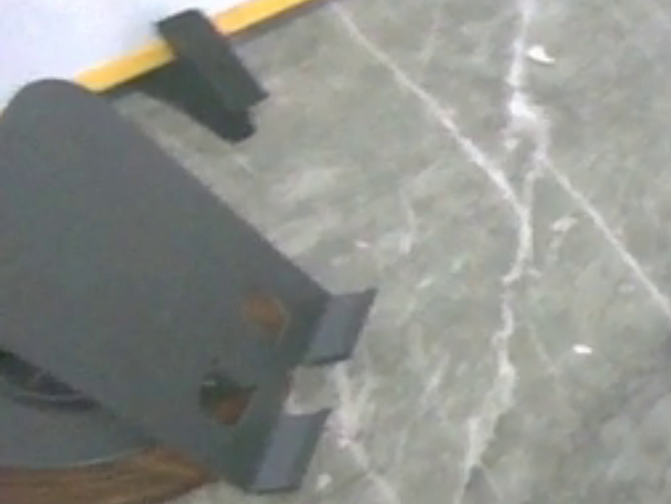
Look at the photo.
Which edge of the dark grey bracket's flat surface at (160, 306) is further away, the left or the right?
right

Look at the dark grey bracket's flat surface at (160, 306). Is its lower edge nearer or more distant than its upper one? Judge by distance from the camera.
nearer

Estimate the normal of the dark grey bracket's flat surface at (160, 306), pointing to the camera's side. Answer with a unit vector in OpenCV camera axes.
[0.79, -0.15, -0.60]

